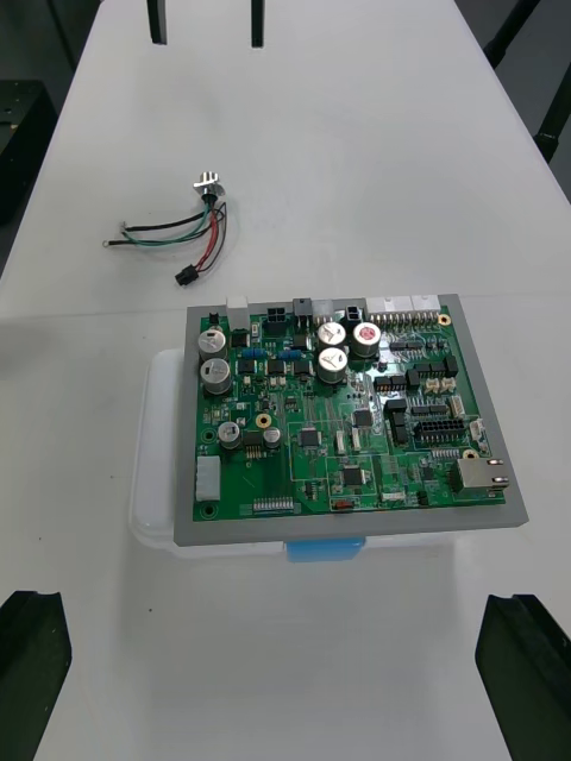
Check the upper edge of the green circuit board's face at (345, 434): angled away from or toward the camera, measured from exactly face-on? Away from the camera.
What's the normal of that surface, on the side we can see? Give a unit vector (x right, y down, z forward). x=-0.02, y=-0.50, z=-0.87
